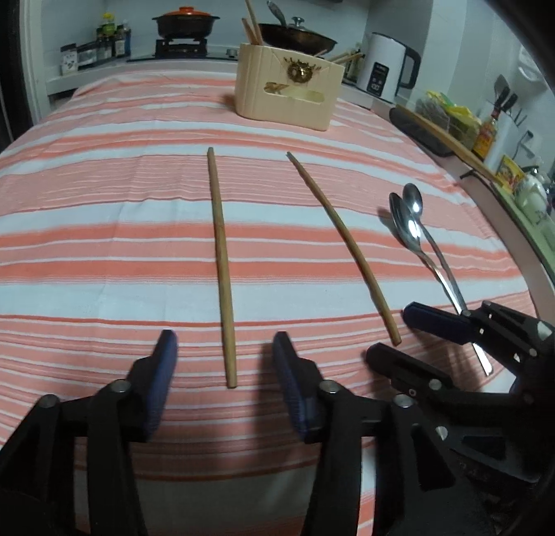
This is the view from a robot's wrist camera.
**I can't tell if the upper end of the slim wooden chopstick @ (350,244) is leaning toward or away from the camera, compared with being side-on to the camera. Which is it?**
away

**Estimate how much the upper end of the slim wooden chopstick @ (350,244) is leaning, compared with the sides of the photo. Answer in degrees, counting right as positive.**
-30

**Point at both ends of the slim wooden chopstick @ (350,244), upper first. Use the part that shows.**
(287,152) and (399,344)

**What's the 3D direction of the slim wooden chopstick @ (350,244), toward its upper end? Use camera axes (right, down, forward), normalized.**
[-0.28, -0.78, 0.55]

